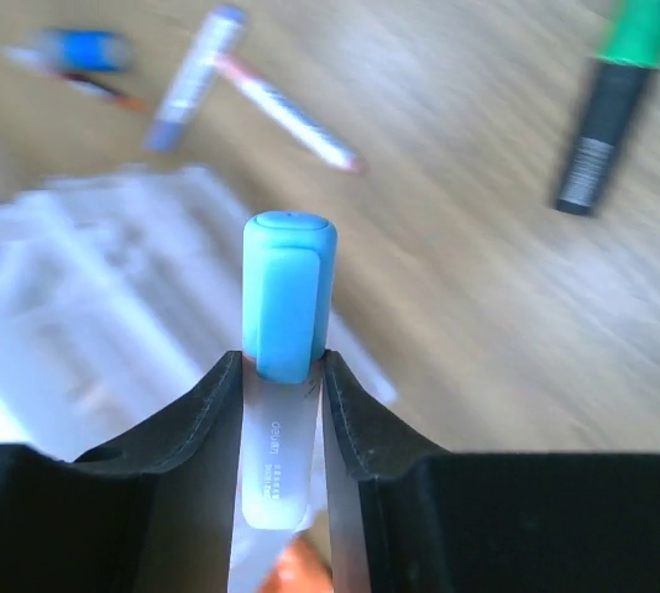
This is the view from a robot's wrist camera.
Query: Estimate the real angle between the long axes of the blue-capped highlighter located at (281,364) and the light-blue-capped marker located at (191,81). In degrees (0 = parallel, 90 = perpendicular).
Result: 37°
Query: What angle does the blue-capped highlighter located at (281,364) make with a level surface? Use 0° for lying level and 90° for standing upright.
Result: 1°
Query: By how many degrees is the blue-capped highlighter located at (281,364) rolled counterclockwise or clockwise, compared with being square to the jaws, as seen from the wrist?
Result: clockwise by 4°
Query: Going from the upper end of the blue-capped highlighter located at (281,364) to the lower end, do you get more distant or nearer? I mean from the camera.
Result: more distant
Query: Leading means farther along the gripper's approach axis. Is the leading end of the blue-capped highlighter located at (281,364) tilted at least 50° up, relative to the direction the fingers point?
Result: yes
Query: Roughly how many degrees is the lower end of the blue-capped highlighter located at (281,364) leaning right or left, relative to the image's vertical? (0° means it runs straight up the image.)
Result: left by 3°
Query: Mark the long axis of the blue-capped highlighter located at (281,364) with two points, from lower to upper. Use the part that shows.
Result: (273,529) and (289,212)
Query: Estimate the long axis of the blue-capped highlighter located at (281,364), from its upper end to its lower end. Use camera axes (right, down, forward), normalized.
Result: (-0.09, 0.91, 0.40)
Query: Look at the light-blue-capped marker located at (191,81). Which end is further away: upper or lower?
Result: the lower end
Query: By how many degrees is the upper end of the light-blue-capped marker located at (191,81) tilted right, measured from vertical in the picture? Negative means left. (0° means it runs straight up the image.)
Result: 29
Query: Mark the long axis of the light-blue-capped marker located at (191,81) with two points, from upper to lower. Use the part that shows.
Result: (233,4) and (152,152)
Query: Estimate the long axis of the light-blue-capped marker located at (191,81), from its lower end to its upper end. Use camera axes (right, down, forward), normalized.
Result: (0.62, -0.58, -0.54)
